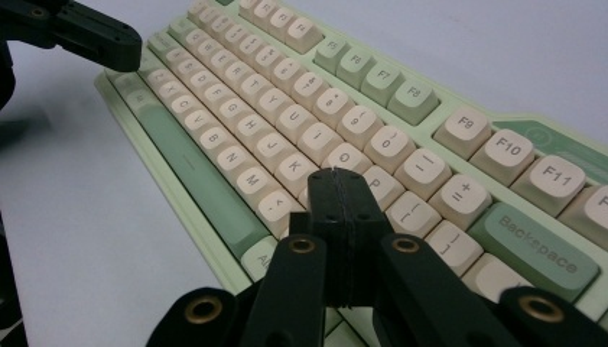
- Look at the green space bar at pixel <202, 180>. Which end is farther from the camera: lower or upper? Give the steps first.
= Ends: upper <147, 107>; lower <253, 247>
Axis, lower to upper (right, down, forward): x=-0.63, y=-0.60, z=0.50
Result: The upper end
